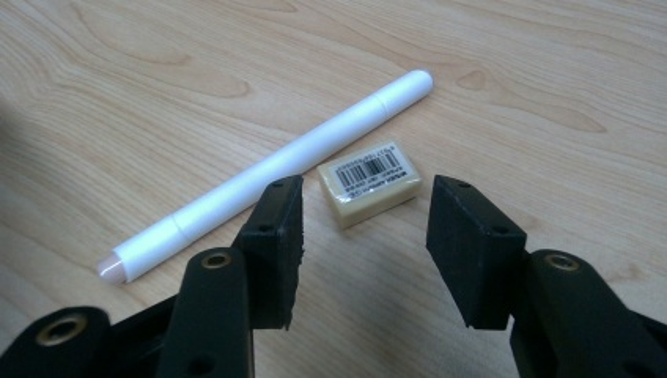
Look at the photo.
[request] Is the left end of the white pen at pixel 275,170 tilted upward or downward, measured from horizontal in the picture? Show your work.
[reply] Ends: left 100,277; right 430,76
Result: down
